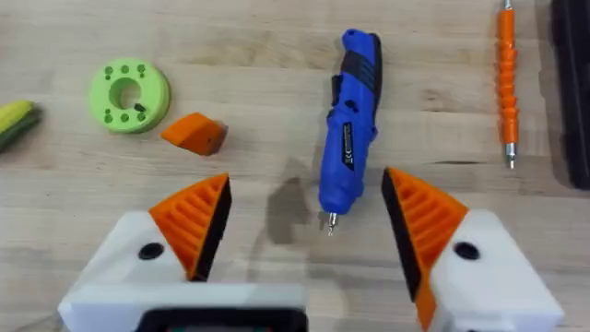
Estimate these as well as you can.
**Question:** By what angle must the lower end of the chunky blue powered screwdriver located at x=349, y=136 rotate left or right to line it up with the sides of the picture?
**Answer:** turn it right by 10°

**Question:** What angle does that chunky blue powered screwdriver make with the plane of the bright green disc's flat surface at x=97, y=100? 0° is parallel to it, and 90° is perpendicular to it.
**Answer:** 3°

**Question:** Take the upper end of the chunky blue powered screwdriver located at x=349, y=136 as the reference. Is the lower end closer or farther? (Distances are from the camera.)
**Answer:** closer

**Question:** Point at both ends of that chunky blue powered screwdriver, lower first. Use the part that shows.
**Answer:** x=332, y=235 and x=367, y=31

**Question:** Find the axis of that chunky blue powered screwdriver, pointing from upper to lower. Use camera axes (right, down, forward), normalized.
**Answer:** (-0.19, 0.97, -0.13)

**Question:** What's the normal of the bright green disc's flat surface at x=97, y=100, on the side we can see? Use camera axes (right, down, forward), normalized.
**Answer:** (-0.05, -0.09, -1.00)

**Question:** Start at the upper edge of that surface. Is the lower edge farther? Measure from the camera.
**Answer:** no

